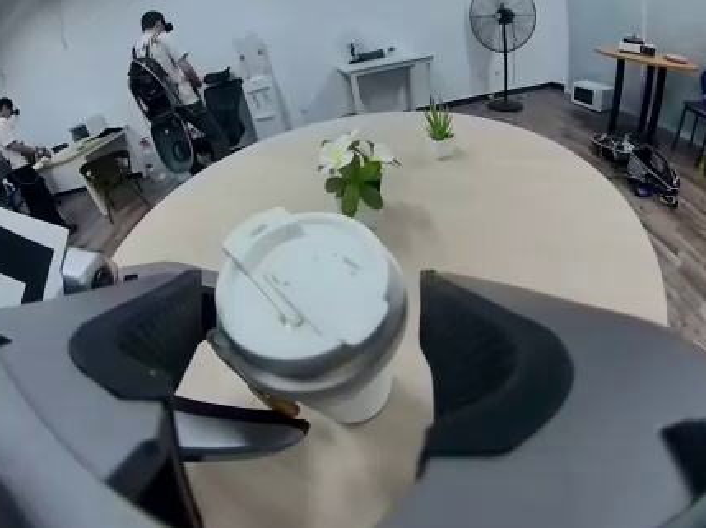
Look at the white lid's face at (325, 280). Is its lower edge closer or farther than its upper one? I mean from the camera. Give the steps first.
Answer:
Normal (right, down, forward): (-0.04, -0.61, -0.79)
Result: Closer
